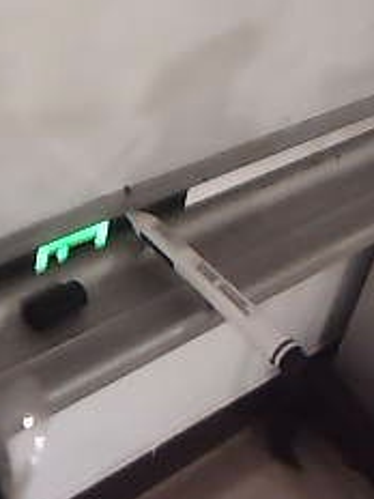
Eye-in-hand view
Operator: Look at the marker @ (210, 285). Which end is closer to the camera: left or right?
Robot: the right end
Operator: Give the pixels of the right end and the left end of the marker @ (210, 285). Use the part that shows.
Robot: (296, 367) and (130, 210)
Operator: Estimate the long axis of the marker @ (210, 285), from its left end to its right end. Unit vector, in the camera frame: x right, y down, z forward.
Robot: x=0.65, y=0.59, z=-0.48
